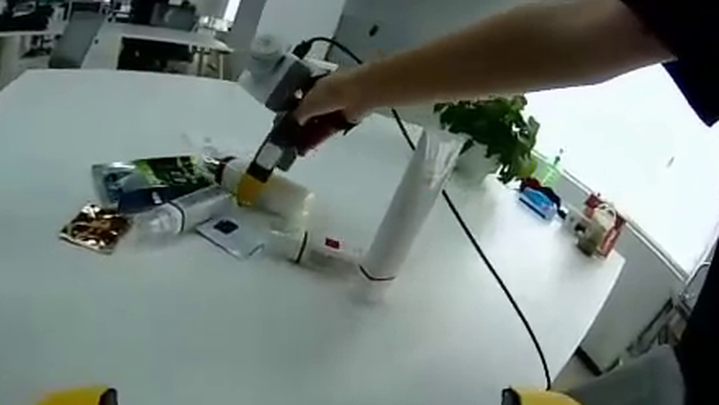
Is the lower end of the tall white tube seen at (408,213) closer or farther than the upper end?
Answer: Farther
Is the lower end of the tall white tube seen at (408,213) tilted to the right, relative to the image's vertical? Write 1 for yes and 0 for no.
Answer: 0
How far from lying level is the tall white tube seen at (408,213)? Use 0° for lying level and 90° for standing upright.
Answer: 88 degrees
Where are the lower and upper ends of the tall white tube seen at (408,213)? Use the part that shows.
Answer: (364,295) and (448,130)
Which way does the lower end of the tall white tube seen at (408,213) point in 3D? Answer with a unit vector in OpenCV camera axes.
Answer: (-0.38, 0.86, 0.35)
